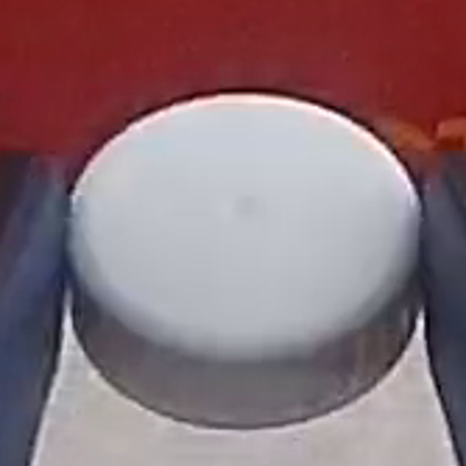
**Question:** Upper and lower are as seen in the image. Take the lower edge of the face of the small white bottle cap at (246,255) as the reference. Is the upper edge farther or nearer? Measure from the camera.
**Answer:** farther

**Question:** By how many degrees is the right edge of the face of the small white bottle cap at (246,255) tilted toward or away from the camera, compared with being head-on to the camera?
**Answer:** 0°

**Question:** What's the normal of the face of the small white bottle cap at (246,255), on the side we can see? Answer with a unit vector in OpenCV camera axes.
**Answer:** [-0.01, -0.38, -0.92]

